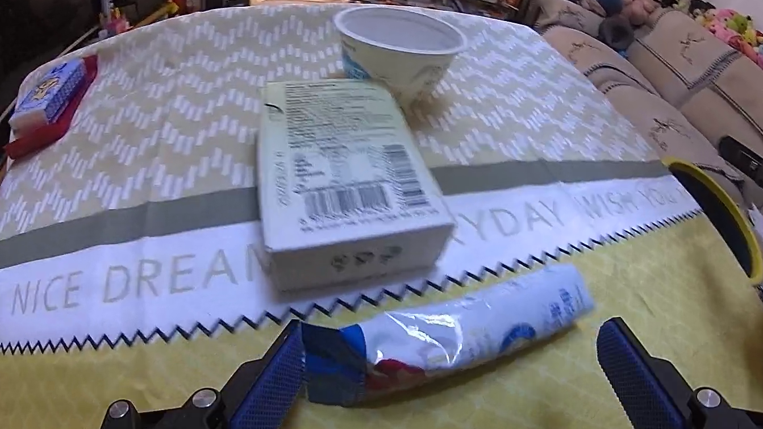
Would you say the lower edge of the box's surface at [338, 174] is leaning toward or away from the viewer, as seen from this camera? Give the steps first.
Normal (right, down, forward): (0.12, -0.62, -0.77)
Result: Toward.
